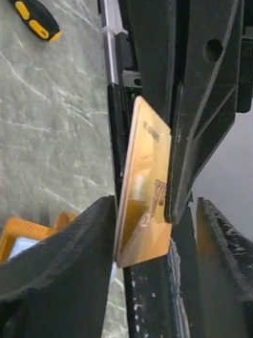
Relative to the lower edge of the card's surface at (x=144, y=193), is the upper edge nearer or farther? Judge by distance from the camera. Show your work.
Normal (right, down, forward): [0.94, 0.11, -0.32]
Result: Nearer
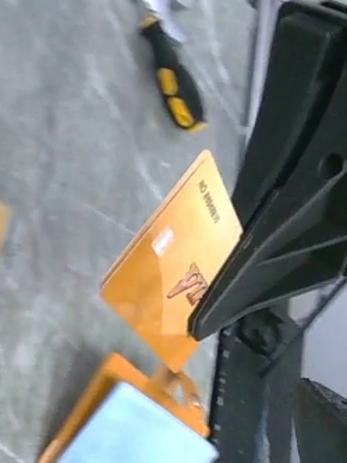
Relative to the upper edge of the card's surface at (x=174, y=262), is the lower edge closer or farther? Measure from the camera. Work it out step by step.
Normal (right, down, forward): [0.75, 0.42, -0.51]
Result: Farther
